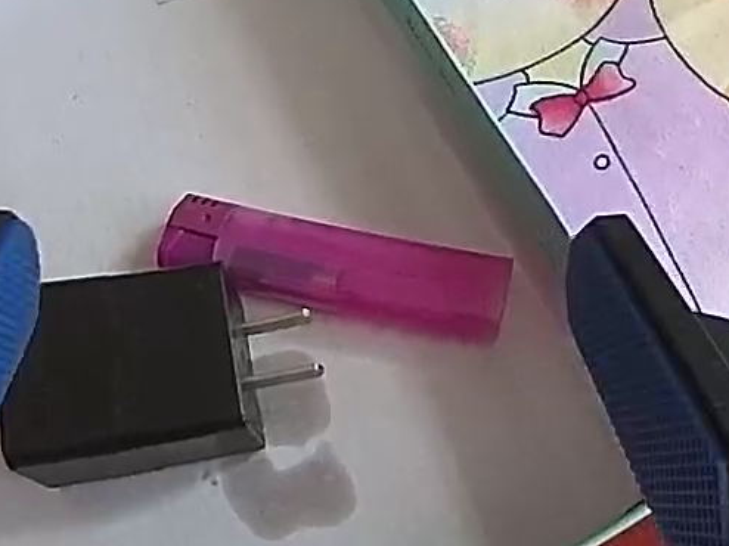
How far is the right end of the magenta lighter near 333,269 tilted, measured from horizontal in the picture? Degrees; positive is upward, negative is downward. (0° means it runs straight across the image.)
-14
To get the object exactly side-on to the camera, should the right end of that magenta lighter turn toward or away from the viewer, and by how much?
Turn it away from the viewer by 12 deg.
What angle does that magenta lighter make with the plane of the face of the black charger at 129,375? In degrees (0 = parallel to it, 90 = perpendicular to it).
3 deg.
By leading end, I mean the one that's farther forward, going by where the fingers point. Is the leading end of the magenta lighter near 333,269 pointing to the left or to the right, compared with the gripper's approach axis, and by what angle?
Left by 70 deg.
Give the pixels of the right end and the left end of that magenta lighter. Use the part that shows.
505,307 and 164,224
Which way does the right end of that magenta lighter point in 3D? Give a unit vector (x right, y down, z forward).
x=0.96, y=0.23, z=-0.17
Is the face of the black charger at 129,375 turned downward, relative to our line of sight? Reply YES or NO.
NO
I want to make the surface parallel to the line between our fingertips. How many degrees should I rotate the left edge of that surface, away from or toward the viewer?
Turn it toward the viewer by 6 deg.
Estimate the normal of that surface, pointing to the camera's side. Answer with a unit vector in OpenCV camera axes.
x=-0.03, y=-0.38, z=-0.93
